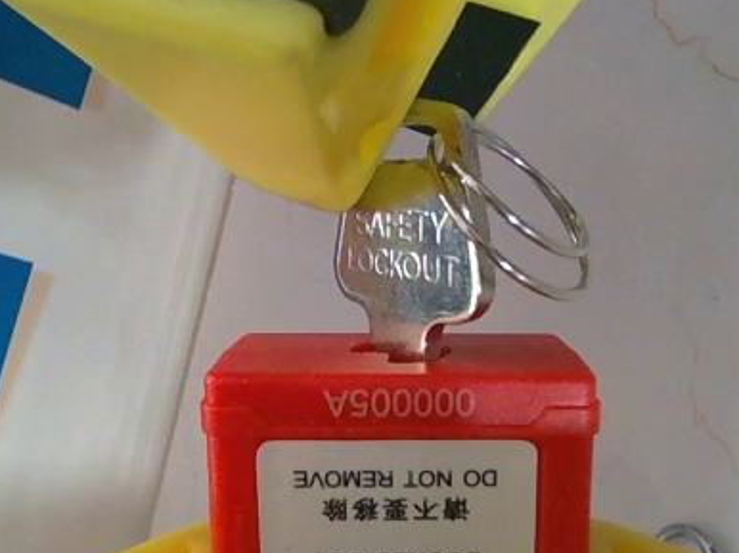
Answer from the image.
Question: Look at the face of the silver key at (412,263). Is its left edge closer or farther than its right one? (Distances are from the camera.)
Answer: farther

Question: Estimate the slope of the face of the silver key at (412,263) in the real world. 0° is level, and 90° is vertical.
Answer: 39°

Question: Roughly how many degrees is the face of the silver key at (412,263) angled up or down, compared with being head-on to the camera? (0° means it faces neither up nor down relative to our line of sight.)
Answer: 3° up

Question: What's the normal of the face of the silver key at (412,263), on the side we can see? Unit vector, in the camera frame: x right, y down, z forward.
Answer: x=-0.35, y=-0.04, z=-0.94

